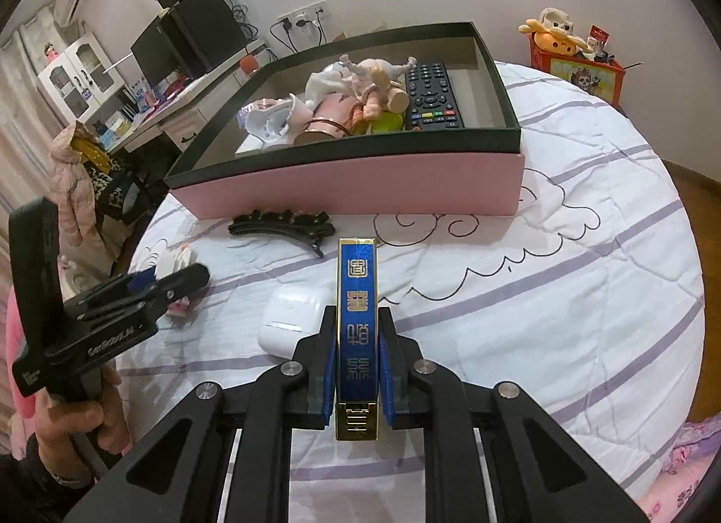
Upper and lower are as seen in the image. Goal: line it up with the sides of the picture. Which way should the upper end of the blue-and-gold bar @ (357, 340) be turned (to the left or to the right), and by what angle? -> 0 deg
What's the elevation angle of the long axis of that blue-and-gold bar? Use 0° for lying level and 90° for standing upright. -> 15 deg
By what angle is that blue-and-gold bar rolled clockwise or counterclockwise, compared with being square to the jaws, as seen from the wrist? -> 1 deg counterclockwise
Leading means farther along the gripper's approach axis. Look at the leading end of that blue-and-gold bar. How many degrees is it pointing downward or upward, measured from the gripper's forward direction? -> 57 deg upward
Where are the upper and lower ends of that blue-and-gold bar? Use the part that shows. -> (356, 238) and (357, 440)
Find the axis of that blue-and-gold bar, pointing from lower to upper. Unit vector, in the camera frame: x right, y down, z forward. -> [-0.01, -0.96, 0.26]
